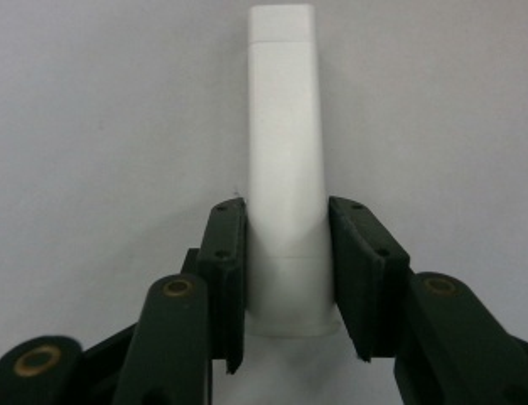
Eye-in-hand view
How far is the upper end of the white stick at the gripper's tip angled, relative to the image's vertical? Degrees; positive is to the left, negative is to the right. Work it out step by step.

Ends: upper (282,6); lower (290,336)
Result: 1

